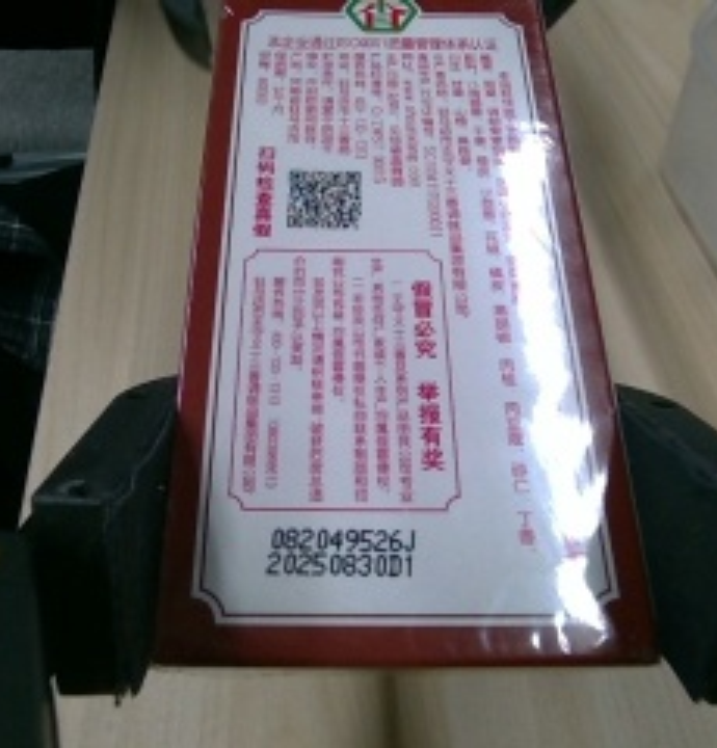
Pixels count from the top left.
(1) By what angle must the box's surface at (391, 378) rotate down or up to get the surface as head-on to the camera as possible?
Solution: turn it down by 24 degrees
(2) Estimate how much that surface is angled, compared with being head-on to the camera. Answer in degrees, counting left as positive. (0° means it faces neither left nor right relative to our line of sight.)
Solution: -7
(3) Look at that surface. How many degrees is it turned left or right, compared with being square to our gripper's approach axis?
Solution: 0 degrees
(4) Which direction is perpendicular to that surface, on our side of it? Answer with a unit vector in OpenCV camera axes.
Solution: (0.06, -0.42, -0.91)
